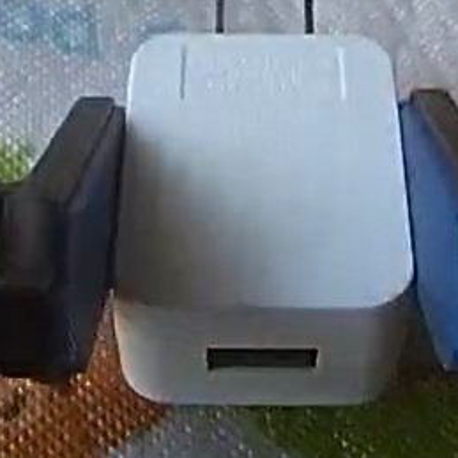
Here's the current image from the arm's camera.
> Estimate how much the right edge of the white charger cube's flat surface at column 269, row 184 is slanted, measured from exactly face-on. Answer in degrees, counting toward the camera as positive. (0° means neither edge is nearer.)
-2
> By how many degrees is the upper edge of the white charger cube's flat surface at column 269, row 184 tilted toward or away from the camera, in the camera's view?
41° away from the camera.
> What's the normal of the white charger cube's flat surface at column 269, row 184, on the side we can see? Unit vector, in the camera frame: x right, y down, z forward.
[0.01, -0.64, -0.77]
